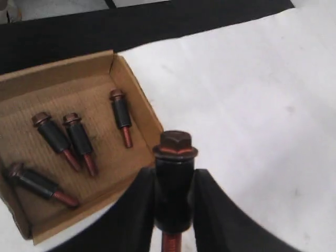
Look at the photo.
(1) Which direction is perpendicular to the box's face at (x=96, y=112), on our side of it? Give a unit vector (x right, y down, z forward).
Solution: x=0.43, y=-0.27, z=-0.87
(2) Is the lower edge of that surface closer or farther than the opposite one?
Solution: Closer
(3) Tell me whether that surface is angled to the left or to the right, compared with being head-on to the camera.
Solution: To the right
